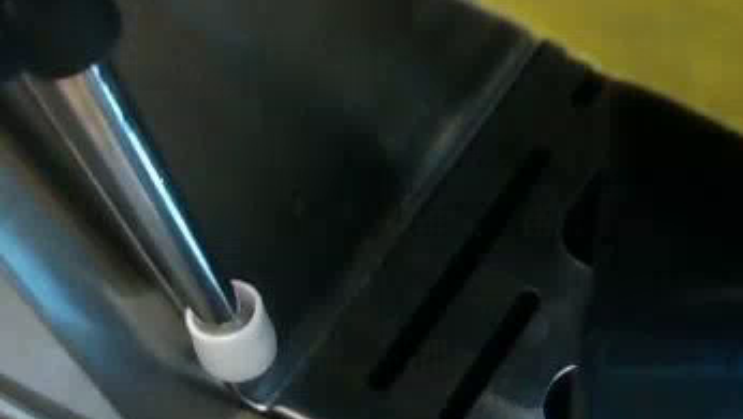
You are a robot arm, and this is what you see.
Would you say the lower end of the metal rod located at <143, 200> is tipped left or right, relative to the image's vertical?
Right.
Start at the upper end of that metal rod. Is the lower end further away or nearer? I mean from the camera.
Further away.
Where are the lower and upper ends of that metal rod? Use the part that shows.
<219, 328> and <63, 65>
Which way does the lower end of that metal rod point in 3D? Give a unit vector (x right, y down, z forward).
x=0.14, y=0.50, z=0.85
